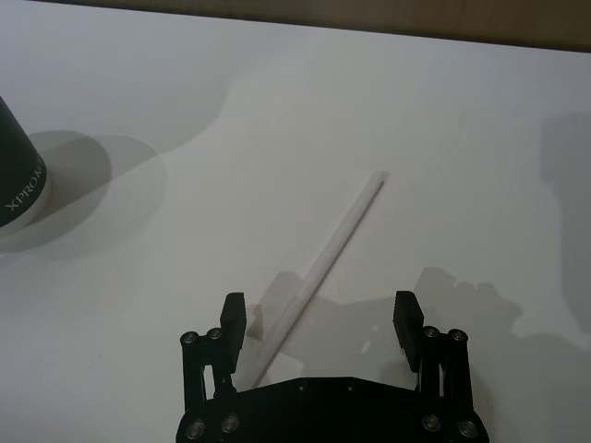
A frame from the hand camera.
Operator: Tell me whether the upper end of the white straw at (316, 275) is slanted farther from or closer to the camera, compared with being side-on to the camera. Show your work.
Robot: Ends: upper (383, 170); lower (244, 386)
Axis, lower to upper (right, down, forward): [0.53, -0.71, 0.46]
Result: Farther
